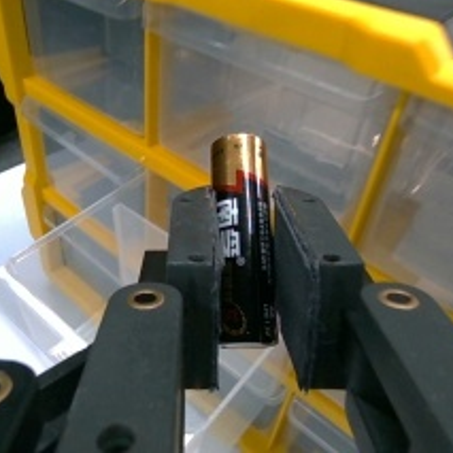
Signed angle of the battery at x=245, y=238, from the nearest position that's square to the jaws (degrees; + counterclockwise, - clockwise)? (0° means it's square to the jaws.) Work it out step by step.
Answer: Ends: upper x=239, y=134; lower x=252, y=346
Axis, lower to upper (right, down, forward): x=-0.04, y=-0.97, z=0.24
Fingers: x=-0.05, y=-0.37, z=0.93
Result: 2
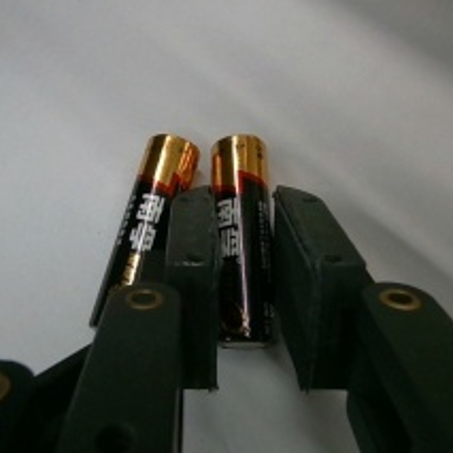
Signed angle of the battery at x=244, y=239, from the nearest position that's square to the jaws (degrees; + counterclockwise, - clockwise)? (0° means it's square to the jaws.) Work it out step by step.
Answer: Ends: upper x=236, y=135; lower x=252, y=347
Axis, lower to upper (right, down, forward): x=-0.05, y=-0.93, z=0.36
Fingers: x=-0.05, y=-0.37, z=0.93
Result: 3
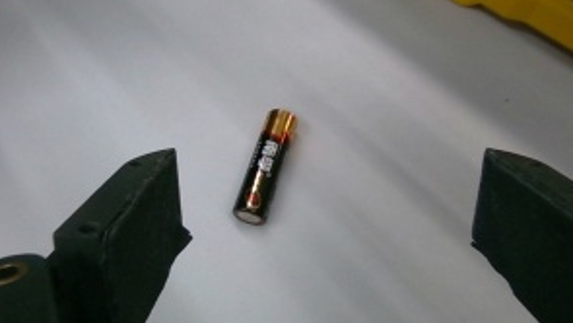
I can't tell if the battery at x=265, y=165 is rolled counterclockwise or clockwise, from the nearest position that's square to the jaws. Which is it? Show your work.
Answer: Ends: upper x=285, y=110; lower x=245, y=222
Axis, lower to upper (right, down, forward): x=0.28, y=-0.86, z=0.42
Fingers: x=0.00, y=-0.34, z=0.94
Result: clockwise
